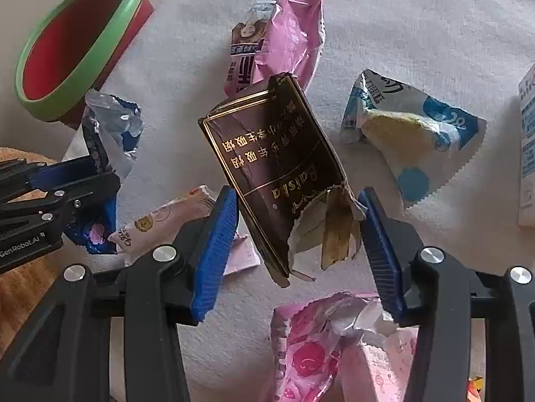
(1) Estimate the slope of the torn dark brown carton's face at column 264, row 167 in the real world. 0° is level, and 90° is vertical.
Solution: 29 degrees.
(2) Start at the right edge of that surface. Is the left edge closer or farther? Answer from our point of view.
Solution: Closer.
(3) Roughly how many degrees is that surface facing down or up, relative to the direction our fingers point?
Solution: 28 degrees up.
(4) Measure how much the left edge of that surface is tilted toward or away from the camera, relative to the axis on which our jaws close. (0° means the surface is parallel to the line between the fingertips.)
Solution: 15 degrees toward.
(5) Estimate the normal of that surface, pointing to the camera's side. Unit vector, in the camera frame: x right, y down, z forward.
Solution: (0.17, 0.03, -0.99)
